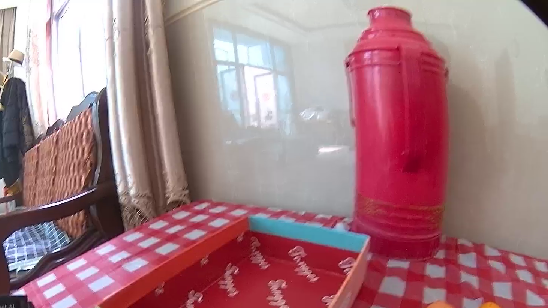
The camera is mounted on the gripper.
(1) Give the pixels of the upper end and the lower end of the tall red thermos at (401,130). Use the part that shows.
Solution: (379,6) and (398,258)
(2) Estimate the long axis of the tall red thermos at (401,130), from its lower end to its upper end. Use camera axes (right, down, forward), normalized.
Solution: x=-0.14, y=-0.98, z=-0.12
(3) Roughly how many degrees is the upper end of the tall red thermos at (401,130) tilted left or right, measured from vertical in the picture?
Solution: left by 4 degrees
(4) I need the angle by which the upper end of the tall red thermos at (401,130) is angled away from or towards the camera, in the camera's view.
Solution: towards by 4 degrees
